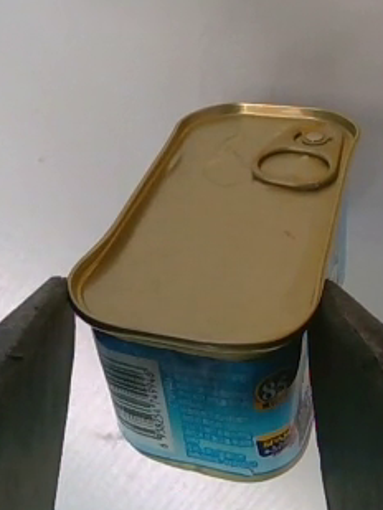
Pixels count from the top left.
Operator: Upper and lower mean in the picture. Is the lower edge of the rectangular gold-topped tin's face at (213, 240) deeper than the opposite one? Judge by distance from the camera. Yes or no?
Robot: No.
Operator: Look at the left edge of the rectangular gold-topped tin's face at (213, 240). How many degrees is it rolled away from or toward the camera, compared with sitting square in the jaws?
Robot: Away by 5 degrees.
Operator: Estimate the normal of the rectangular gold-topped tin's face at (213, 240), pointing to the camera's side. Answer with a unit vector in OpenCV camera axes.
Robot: [-0.10, -0.74, -0.66]
